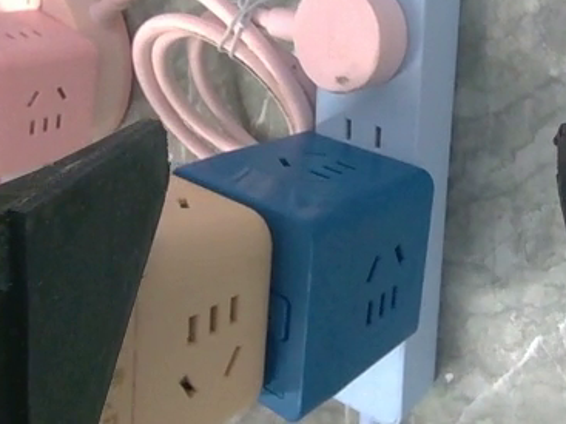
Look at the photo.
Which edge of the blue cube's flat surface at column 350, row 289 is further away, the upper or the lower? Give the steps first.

Normal (right, down, forward): x=0.73, y=0.26, z=-0.63
Result: lower

